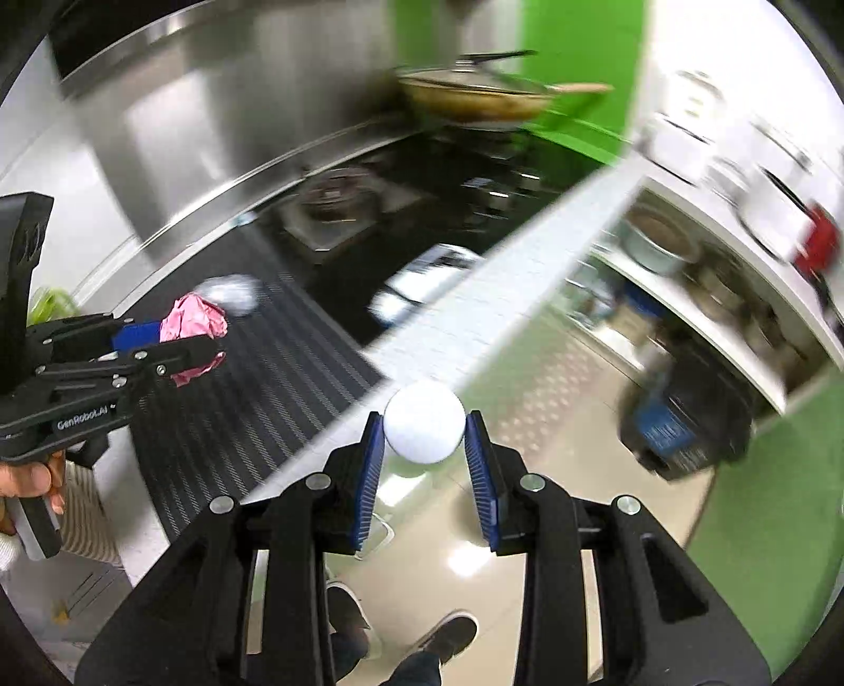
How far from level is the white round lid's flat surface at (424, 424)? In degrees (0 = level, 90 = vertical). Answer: 25 deg.
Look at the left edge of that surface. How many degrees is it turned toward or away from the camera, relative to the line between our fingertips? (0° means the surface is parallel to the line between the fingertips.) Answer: Away from the camera by 4 deg.
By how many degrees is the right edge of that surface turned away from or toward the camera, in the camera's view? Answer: Toward the camera by 4 deg.
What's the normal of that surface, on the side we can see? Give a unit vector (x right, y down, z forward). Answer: x=-0.07, y=-0.16, z=-0.98
